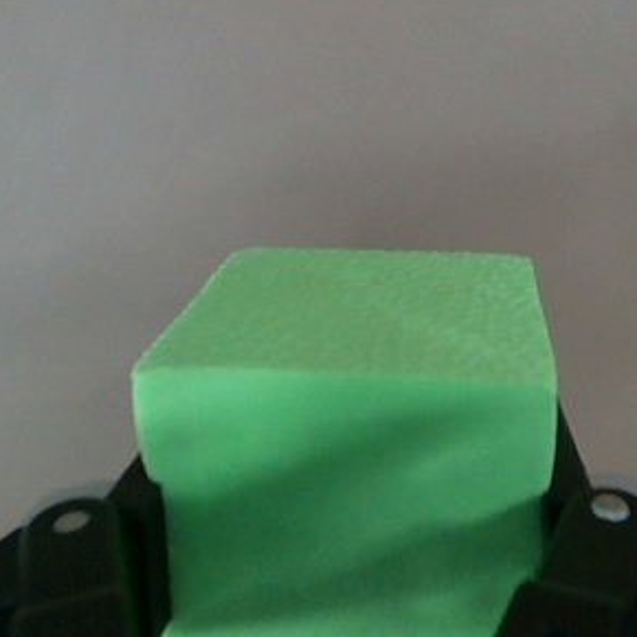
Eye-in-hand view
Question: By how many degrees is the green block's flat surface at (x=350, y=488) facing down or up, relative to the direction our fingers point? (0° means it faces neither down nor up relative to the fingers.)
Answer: 2° down

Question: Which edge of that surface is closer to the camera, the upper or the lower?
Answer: Upper

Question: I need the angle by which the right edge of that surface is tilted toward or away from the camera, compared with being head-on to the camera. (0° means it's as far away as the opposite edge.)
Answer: 9° toward

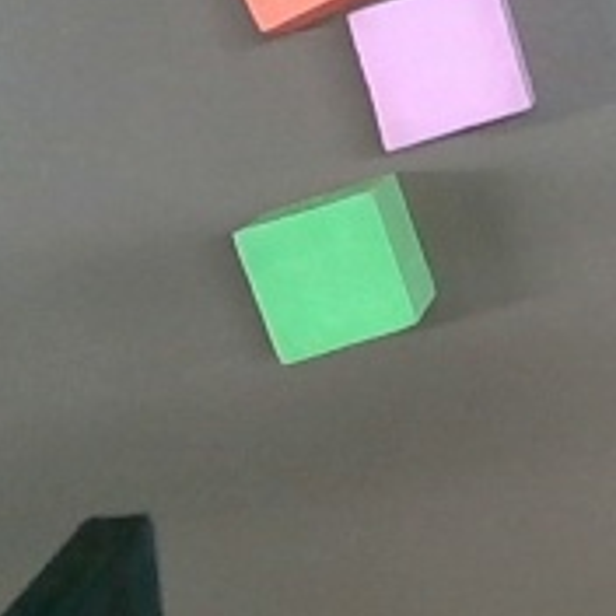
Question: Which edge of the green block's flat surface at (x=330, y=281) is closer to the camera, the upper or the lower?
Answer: Upper

